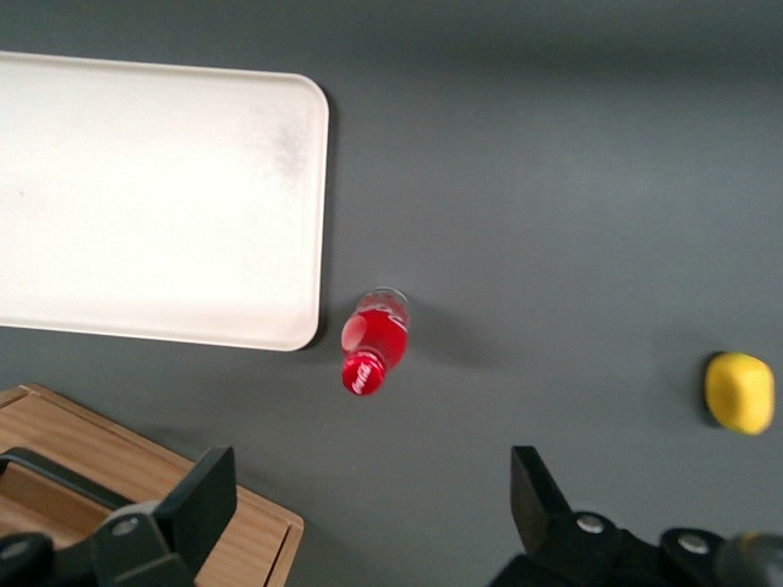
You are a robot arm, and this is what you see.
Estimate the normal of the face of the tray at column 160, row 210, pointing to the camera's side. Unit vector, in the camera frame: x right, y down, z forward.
x=-0.03, y=0.18, z=-0.98
